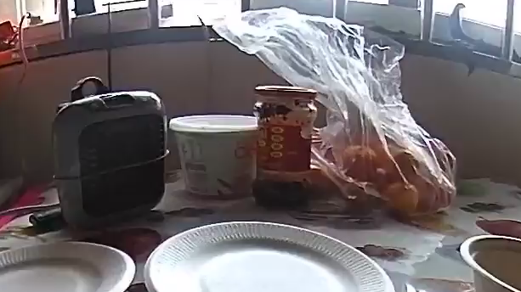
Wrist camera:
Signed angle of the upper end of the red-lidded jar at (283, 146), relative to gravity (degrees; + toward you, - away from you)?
-1
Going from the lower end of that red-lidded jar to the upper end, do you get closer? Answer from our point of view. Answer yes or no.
Yes.
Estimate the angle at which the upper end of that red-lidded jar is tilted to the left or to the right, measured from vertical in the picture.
4 degrees to the right.
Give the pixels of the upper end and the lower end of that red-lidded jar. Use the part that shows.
(286, 85) and (279, 207)
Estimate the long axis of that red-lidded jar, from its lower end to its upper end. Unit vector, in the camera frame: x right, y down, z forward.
(0.05, -0.98, -0.17)
